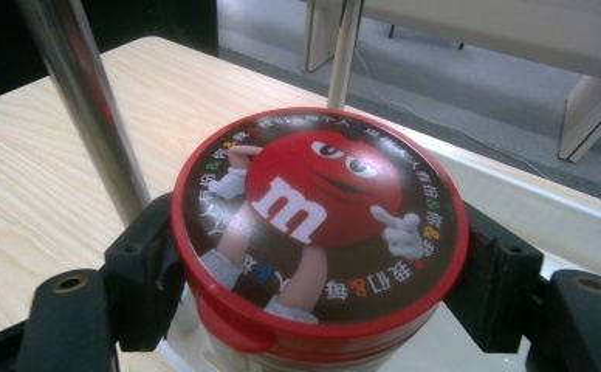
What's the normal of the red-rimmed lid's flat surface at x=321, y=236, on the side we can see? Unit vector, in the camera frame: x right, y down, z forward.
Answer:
(0.11, -0.67, -0.74)
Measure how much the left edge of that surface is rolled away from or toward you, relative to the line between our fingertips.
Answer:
Toward by 2°.
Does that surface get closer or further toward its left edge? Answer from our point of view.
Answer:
Closer.
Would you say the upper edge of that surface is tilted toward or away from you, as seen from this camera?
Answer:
Away.
